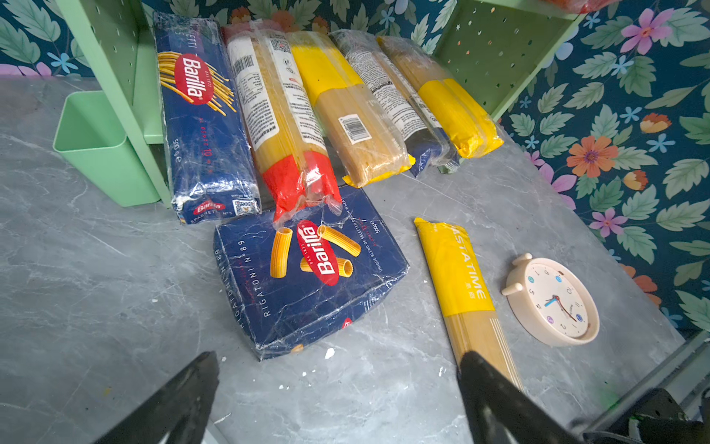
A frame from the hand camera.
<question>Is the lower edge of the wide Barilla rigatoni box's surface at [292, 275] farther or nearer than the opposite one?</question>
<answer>Nearer.</answer>
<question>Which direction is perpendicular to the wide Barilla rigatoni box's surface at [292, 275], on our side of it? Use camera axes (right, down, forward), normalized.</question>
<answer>x=0.27, y=-0.54, z=-0.80</answer>
